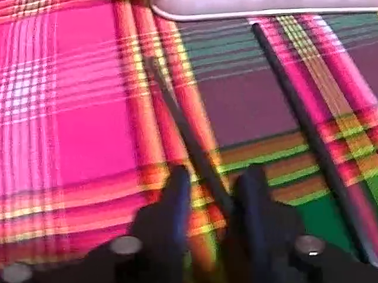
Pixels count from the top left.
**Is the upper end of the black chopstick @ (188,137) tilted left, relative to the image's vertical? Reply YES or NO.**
YES

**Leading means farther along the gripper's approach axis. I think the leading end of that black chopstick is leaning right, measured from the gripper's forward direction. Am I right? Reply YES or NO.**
NO

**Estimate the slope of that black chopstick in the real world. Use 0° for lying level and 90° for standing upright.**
0°.

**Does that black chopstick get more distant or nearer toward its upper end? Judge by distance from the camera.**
More distant.

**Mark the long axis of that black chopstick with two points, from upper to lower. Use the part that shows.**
(147,55) and (231,217)

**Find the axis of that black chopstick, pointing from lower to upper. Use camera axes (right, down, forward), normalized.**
x=-0.40, y=-0.79, z=0.47

